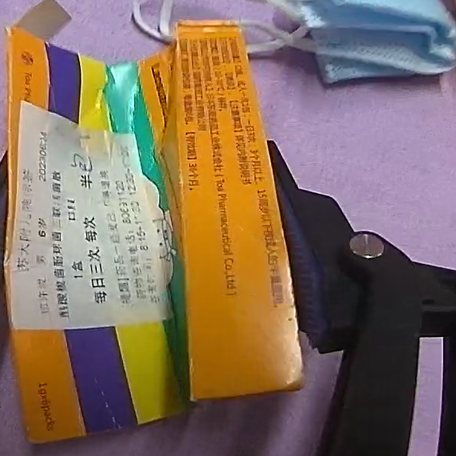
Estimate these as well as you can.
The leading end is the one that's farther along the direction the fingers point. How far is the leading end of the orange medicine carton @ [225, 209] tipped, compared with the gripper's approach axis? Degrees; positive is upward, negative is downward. 29
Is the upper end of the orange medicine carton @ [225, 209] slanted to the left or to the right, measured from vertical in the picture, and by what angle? 7 deg left.
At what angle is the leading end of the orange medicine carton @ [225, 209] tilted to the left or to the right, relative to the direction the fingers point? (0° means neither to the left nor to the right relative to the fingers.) 1 deg left.
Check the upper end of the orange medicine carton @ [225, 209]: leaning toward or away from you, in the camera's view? Away.
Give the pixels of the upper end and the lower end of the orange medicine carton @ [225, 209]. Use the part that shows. [200, 19] and [243, 396]
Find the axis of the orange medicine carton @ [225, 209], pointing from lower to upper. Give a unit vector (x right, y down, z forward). [-0.11, -0.92, 0.37]
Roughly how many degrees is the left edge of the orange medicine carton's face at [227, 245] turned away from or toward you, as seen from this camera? 3 deg toward.
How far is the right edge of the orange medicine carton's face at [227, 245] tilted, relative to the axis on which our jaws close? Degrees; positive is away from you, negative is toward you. -7
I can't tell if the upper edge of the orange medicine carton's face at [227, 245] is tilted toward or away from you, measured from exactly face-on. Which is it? Away.
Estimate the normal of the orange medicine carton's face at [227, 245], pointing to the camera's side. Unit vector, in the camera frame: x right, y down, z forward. [0.05, -0.37, -0.93]
